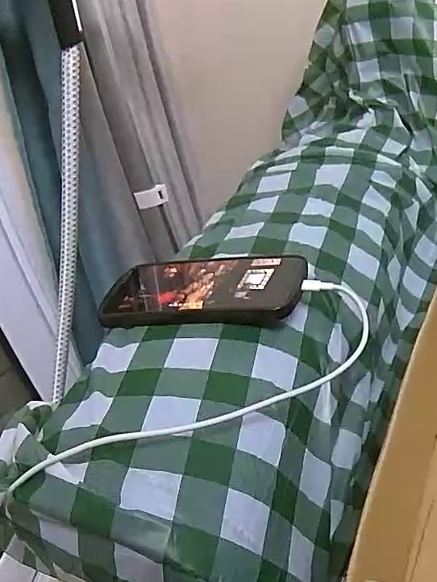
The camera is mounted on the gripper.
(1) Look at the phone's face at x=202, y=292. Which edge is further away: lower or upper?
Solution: Upper
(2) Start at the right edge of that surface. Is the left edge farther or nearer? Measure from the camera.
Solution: Farther
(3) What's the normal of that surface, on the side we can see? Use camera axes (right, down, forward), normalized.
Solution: (-0.20, -0.84, -0.51)
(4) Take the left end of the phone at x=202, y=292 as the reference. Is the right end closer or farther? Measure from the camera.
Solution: Closer
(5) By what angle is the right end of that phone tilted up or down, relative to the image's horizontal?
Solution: Up by 3 degrees
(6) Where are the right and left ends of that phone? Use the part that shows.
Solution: x=307, y=289 and x=98, y=299
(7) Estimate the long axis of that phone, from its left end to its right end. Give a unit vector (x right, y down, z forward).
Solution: (0.94, -0.01, -0.34)
